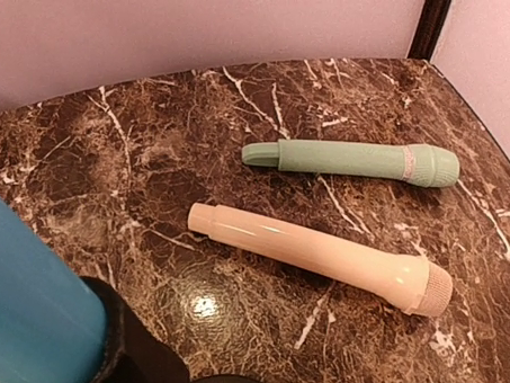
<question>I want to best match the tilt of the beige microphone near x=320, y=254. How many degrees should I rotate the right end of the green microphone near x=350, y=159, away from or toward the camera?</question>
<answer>turn it toward the camera by 13 degrees</answer>
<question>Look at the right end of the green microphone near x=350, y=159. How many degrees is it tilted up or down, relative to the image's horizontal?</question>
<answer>down by 4 degrees</answer>
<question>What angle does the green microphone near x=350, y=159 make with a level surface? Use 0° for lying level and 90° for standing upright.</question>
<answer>5 degrees</answer>
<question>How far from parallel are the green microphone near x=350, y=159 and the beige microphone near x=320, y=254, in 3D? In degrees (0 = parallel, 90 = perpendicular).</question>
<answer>18 degrees</answer>
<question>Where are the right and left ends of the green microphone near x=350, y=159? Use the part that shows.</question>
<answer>x=459, y=170 and x=242, y=154</answer>
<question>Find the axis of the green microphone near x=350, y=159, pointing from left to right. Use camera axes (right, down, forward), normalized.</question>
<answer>(1.00, 0.02, 0.03)</answer>
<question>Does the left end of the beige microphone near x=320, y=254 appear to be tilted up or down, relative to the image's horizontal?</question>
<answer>up</answer>
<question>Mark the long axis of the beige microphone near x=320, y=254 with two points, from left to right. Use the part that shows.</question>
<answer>x=189, y=213 and x=449, y=301</answer>
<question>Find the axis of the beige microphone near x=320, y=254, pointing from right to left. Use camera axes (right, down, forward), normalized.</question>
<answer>(-0.95, -0.26, 0.16)</answer>
